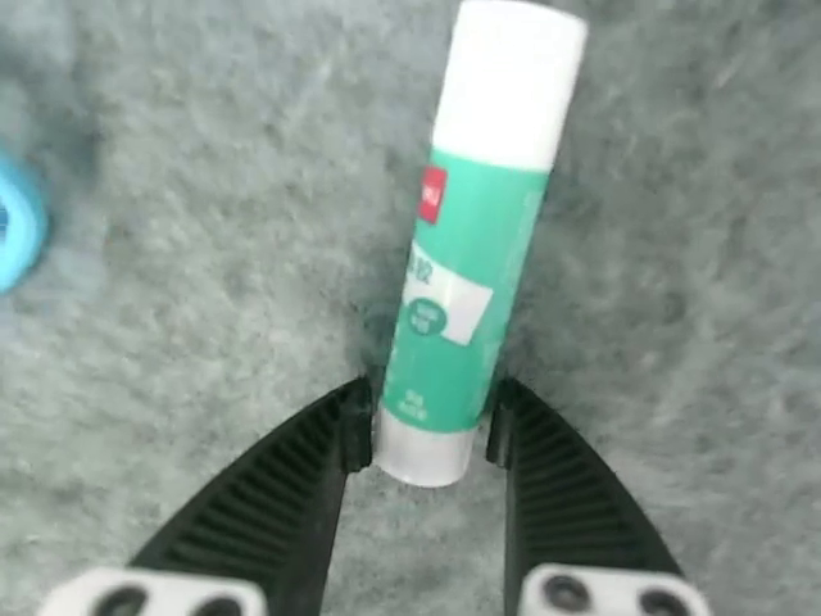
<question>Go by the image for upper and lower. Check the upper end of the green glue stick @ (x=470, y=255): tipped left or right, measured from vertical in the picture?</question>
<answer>right</answer>
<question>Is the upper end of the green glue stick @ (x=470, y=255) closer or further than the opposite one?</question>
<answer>closer</answer>
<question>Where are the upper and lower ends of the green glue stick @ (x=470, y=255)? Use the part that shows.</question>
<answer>(x=535, y=3) and (x=411, y=483)</answer>
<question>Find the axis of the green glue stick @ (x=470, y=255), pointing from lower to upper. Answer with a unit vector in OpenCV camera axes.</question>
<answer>[0.21, -0.91, -0.35]</answer>
